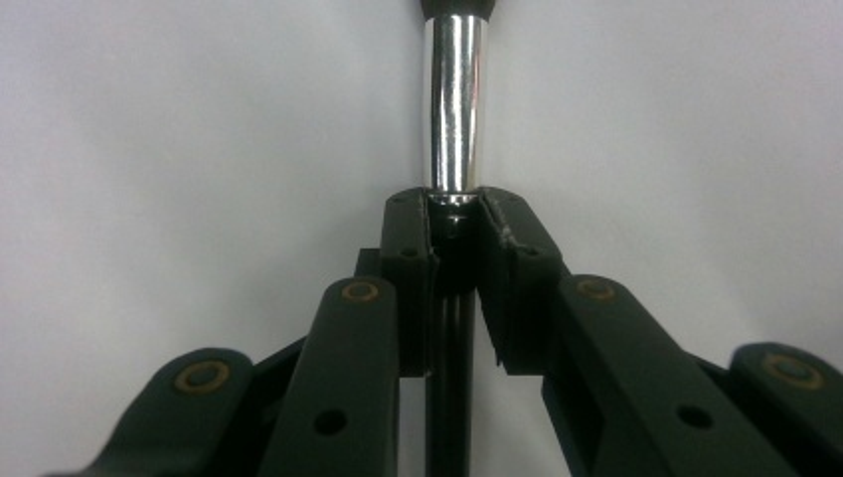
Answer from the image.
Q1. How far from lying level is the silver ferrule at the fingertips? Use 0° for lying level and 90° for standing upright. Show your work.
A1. Ends: upper column 456, row 16; lower column 447, row 203
Axis, lower to upper (right, down, forward): x=0.04, y=-0.98, z=-0.19
Up: x=-0.01, y=0.15, z=-0.99
Result: 2°

